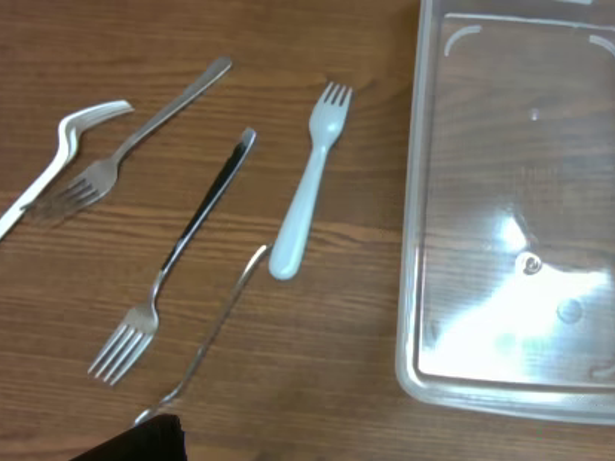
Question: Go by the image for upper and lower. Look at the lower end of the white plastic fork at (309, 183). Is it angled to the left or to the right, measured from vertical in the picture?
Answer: To the left

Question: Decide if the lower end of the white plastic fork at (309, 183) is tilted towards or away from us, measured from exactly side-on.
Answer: Towards us

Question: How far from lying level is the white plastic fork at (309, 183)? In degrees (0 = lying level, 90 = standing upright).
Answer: 0°

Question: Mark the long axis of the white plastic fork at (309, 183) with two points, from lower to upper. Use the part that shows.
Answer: (280, 279) and (339, 83)

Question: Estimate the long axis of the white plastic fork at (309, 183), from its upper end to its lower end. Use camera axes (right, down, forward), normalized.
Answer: [-0.27, 0.93, -0.24]

